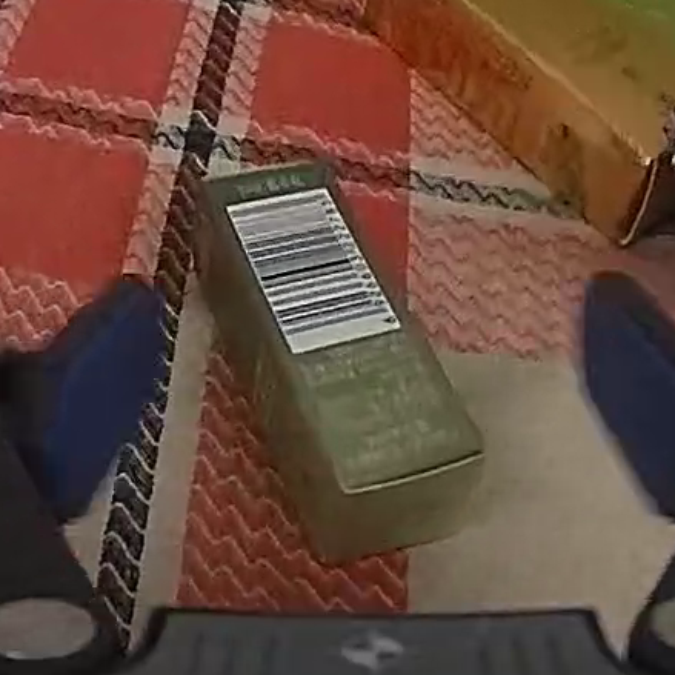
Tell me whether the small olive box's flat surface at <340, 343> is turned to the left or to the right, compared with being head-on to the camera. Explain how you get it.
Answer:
Normal (right, down, forward): [0.14, -0.59, -0.80]
Result: to the right
